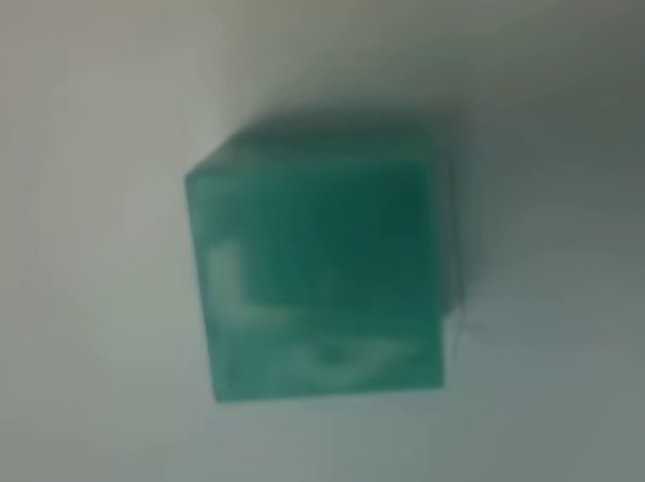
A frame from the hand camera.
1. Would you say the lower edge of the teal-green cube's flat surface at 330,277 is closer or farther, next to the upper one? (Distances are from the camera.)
Farther
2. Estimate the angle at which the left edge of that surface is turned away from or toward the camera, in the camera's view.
Away by 2 degrees
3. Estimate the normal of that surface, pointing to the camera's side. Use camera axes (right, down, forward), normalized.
x=-0.05, y=0.19, z=-0.98
